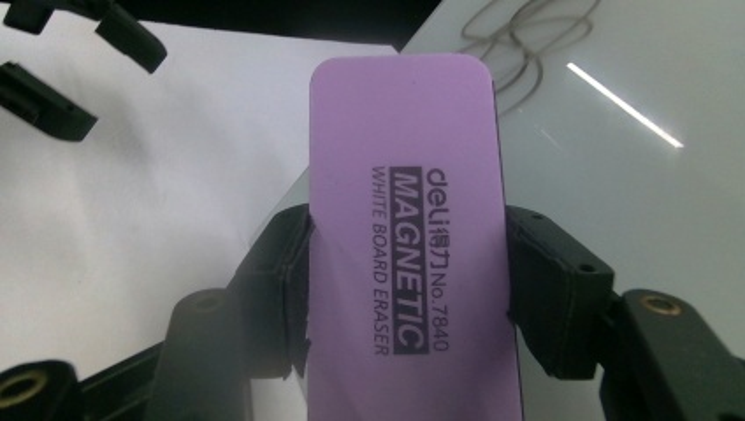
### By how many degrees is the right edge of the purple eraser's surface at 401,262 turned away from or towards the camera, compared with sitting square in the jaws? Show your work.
Normal (right, down, forward): x=-0.05, y=-0.17, z=-0.98
Line between the fingertips: x=1.00, y=0.01, z=0.01
Result: 4 deg towards.

